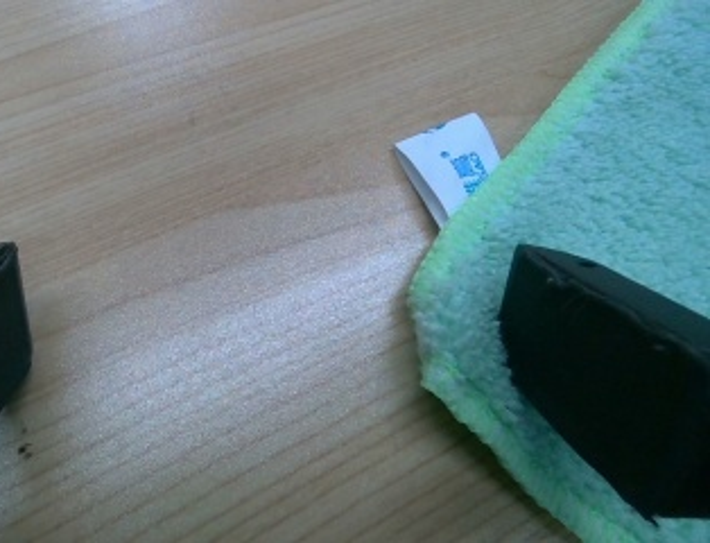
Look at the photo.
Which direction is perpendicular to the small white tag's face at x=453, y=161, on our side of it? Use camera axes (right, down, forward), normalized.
(0.25, -0.40, -0.88)
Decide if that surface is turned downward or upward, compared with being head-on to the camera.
Upward
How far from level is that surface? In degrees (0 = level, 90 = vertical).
1 degree
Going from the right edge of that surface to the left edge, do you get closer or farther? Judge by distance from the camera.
Closer
